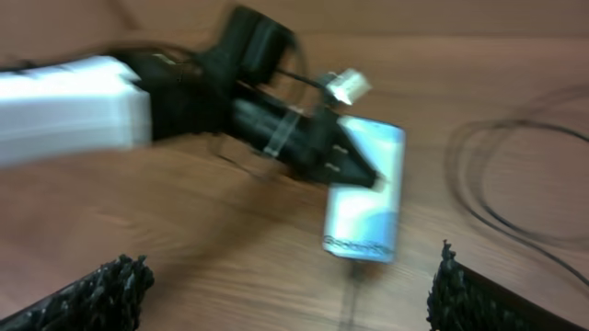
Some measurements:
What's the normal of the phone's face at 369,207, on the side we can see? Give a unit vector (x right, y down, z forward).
x=-0.12, y=-0.29, z=-0.95

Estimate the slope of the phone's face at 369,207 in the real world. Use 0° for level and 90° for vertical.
15°

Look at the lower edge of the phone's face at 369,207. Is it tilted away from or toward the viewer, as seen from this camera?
toward the viewer

